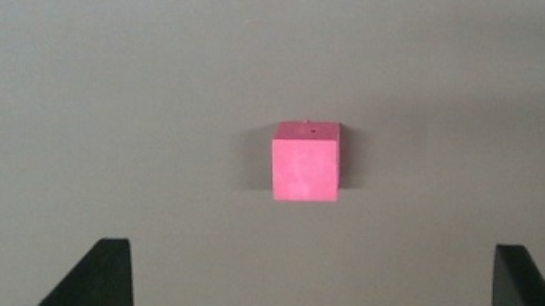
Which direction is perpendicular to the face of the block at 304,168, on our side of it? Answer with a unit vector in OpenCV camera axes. [-0.15, 0.32, -0.94]
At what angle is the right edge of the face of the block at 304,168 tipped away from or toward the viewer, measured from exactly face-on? 6 degrees toward the viewer
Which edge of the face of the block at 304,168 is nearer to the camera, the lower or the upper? The upper edge
